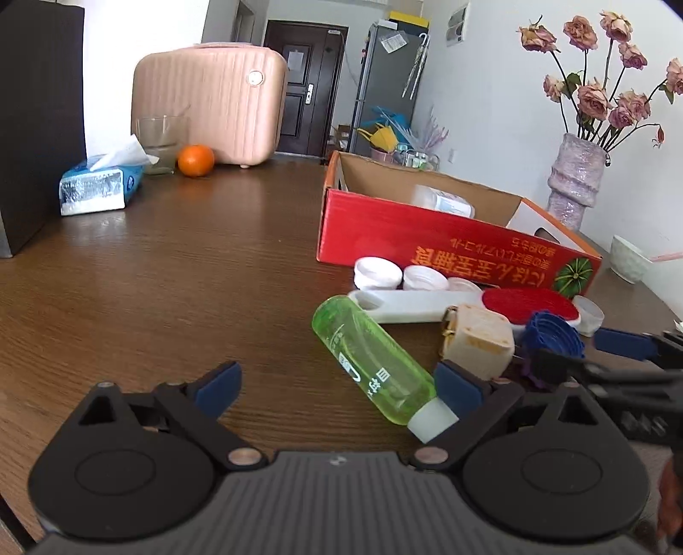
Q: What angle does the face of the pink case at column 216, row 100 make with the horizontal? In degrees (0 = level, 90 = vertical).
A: 90°.
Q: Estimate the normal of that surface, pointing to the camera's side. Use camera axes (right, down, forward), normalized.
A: x=0.09, y=0.54, z=-0.84
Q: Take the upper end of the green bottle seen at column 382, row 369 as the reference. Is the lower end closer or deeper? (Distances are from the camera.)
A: Closer.
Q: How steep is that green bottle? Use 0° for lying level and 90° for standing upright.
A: 0°.
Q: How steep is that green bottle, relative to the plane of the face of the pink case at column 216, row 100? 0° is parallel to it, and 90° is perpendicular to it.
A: 64°.
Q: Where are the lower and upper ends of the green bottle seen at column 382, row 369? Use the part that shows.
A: column 440, row 436 and column 325, row 301
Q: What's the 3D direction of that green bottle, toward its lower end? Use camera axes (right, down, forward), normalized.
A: x=0.51, y=0.52, z=-0.68
